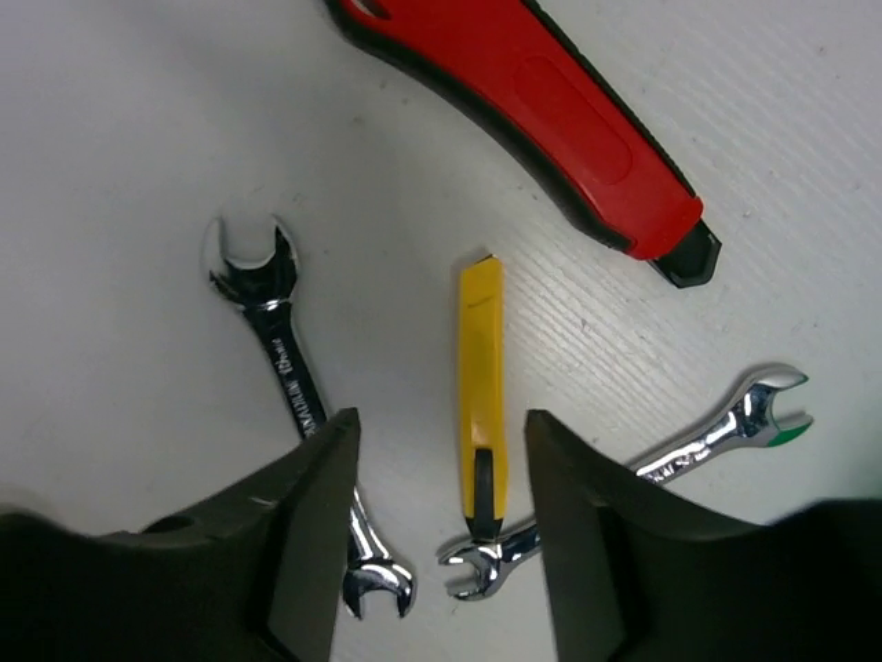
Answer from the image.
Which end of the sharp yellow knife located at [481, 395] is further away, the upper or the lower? the lower end
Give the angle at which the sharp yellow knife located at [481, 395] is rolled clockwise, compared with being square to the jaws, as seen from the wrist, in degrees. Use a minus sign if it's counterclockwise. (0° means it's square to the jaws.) -3
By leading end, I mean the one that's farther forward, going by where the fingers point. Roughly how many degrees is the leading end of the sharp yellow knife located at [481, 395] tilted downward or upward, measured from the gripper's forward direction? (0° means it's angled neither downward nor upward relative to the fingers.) upward by 55°
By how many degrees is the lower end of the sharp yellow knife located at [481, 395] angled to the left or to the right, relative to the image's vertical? to the right by 2°
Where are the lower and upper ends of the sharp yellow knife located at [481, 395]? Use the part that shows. [486, 539] and [476, 257]
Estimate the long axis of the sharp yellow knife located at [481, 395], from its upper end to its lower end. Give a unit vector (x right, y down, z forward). [0.05, 0.97, 0.22]
